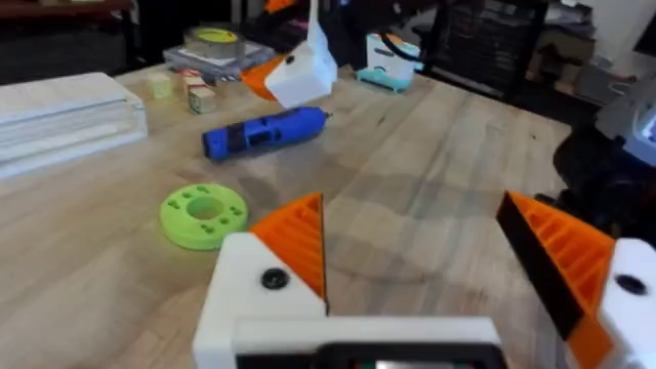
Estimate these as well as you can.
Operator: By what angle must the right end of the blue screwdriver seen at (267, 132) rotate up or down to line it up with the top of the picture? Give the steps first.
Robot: Ends: right (330, 117); left (202, 148)
Result: turn it down by 14°
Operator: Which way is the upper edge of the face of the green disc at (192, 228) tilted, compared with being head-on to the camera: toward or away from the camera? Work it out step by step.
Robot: Normal (right, down, forward): x=0.17, y=-0.79, z=-0.59
Result: away from the camera
